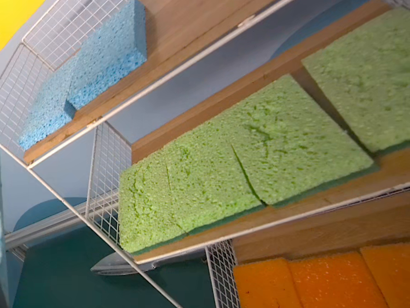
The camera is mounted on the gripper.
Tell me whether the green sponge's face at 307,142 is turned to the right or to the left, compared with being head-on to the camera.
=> left
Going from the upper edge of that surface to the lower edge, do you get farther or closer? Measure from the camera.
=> closer
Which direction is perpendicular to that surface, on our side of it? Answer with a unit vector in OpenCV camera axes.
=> [-0.56, -0.56, -0.61]
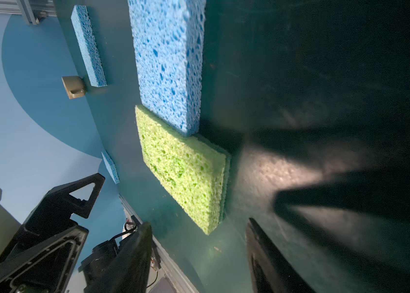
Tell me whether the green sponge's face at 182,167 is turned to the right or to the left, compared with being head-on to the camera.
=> left
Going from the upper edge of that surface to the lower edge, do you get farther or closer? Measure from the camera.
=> farther
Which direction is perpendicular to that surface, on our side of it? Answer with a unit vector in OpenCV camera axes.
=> [-0.72, 0.35, -0.60]
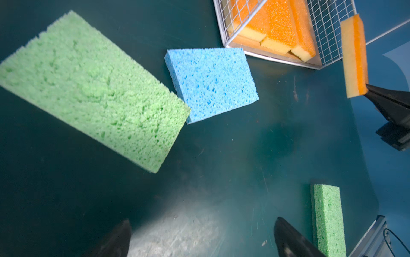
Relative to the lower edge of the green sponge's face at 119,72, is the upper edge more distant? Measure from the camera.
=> yes
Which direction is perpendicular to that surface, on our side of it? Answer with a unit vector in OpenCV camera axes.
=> [0.49, -0.23, -0.84]
